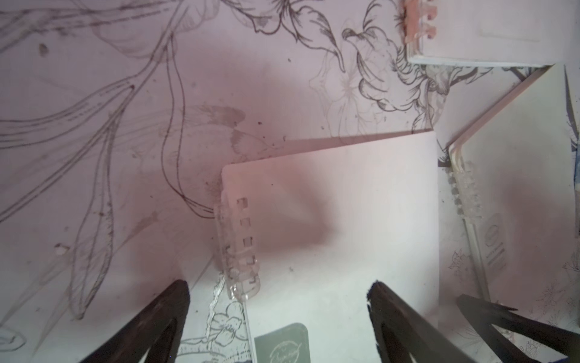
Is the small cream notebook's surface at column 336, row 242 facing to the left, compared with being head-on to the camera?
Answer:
No
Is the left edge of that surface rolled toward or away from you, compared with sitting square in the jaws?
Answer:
Toward
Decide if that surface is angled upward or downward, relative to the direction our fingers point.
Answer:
Up
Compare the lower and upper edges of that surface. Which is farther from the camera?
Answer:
Lower
